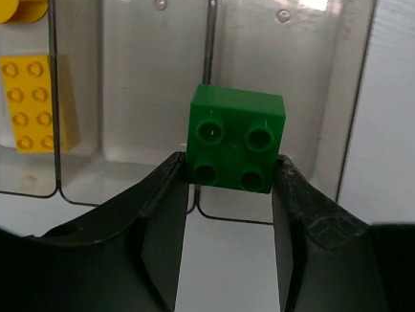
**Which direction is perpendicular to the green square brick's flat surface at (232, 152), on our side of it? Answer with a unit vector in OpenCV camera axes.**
(-0.12, 0.42, -0.90)

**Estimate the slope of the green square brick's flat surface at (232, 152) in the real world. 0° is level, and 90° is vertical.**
3°

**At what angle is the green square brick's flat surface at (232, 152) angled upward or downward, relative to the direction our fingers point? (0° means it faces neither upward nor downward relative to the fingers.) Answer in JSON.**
{"direction": "up", "degrees": 31}

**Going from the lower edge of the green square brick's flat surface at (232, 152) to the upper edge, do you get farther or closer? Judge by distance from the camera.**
closer

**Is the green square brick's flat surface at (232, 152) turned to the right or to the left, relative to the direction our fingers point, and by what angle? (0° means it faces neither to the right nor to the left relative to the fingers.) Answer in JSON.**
{"direction": "left", "degrees": 1}

